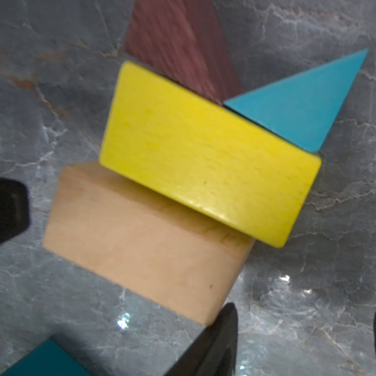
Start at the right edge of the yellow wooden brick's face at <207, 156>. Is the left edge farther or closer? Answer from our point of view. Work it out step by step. Normal (right, down, forward): [-0.47, 0.20, -0.86]
Result: farther
